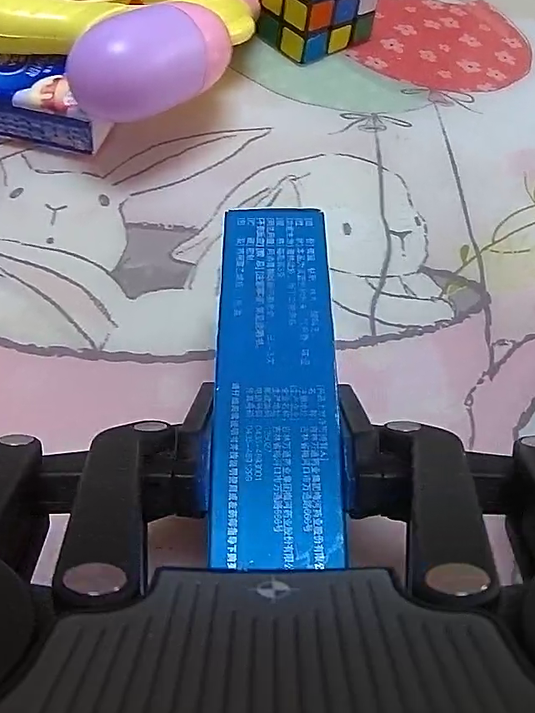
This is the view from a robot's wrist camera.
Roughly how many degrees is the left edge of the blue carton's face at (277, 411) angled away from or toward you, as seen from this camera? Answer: 2 degrees away from me
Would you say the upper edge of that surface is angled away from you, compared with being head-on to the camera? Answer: Yes
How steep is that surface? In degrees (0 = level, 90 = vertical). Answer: 9 degrees
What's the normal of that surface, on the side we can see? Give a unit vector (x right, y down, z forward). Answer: (-0.04, -0.55, -0.83)
